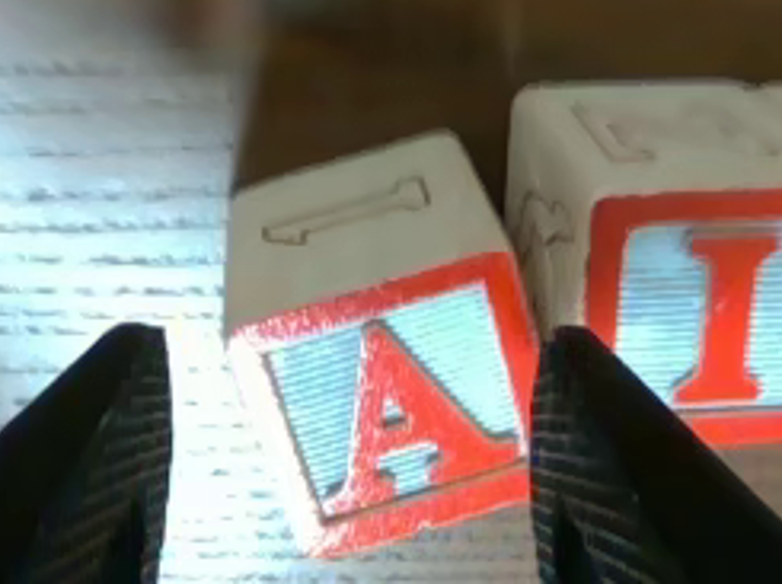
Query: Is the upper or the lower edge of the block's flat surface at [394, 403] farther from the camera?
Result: Lower
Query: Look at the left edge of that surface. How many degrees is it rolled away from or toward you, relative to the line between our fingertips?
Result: Toward by 3 degrees
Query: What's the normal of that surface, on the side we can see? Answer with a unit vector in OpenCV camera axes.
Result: (0.09, 0.46, -0.88)
